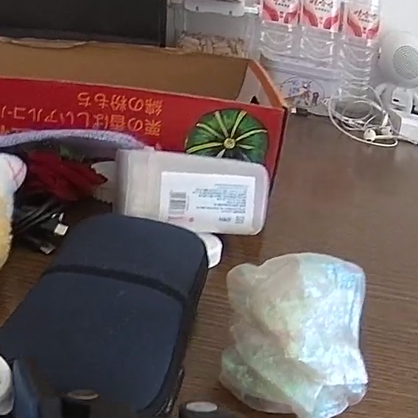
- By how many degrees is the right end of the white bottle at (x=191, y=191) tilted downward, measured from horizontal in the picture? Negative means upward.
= 11
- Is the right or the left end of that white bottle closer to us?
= left
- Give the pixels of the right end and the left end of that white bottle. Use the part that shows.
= (x=268, y=206) and (x=113, y=177)
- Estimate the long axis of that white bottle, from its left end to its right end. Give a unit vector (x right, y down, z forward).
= [0.94, 0.17, 0.31]
